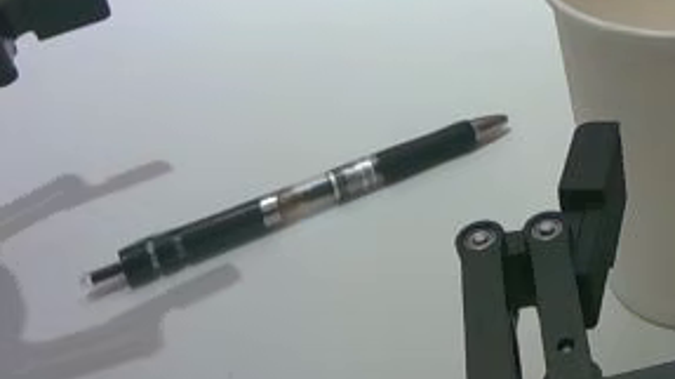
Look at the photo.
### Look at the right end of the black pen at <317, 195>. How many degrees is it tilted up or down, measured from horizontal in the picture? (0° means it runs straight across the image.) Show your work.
Ends: right <507, 122>; left <84, 285>
Result: Up by 21 degrees.

